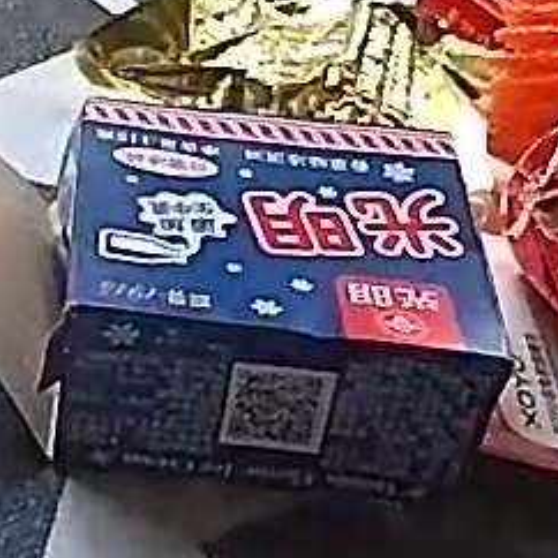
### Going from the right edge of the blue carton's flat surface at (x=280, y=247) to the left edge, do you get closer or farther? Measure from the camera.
closer

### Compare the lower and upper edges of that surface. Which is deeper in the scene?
the upper edge

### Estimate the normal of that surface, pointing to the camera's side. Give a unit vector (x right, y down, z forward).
x=0.19, y=-0.80, z=-0.56

